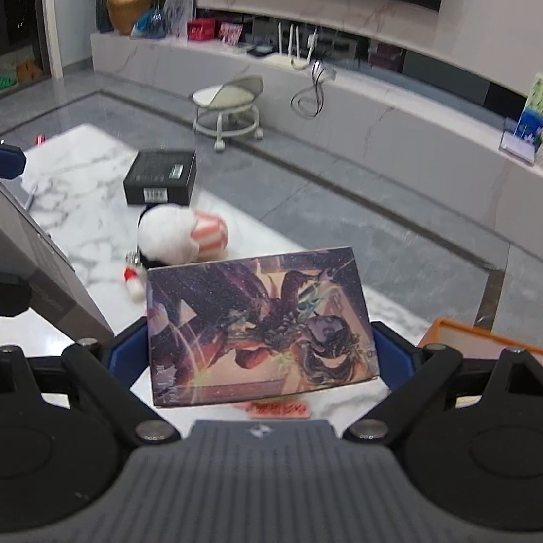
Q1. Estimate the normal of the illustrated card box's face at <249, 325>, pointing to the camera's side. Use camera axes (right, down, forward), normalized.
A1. [0.03, -0.33, -0.94]

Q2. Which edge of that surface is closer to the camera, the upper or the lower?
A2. the lower edge

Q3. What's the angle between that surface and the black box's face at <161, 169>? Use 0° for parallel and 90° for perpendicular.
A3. 21 deg

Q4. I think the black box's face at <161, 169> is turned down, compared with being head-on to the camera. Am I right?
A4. no

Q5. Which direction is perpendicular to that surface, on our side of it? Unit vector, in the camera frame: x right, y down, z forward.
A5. [0.08, -0.64, -0.76]

